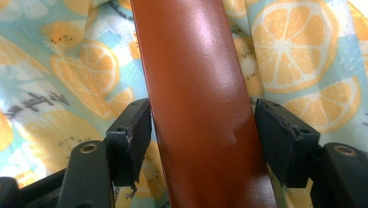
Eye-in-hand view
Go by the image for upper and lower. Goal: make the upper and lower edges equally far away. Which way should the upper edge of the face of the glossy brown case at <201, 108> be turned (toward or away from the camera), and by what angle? turn it toward the camera by 5°
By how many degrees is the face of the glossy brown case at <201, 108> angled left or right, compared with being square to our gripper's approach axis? left by 3°
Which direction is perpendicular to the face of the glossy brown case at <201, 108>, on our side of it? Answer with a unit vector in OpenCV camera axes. x=-0.04, y=-0.12, z=-0.99
